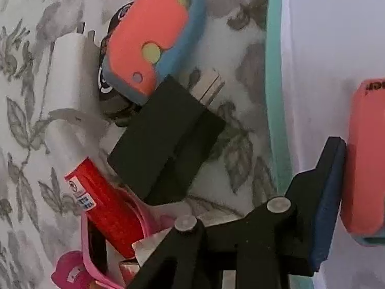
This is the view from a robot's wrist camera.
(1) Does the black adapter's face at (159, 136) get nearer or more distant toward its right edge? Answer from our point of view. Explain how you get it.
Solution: Normal (right, down, forward): x=-0.33, y=-0.14, z=-0.93
Result: Nearer
